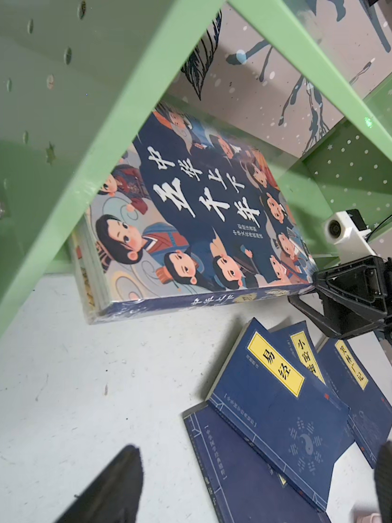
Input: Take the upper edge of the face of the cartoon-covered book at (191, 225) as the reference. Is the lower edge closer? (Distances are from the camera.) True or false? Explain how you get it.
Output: Normal (right, down, forward): x=0.59, y=-0.51, z=-0.63
Result: true
